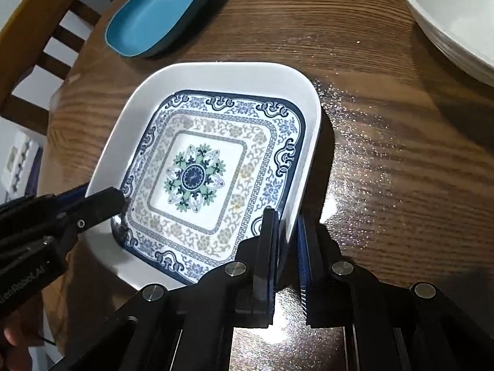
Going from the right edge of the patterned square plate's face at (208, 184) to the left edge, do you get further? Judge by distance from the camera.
Yes

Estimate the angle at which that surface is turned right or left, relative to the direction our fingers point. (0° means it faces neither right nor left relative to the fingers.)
Left by 18°

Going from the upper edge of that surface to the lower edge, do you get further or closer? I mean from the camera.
Closer

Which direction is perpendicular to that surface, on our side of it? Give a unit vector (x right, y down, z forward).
[-0.37, -0.25, -0.90]

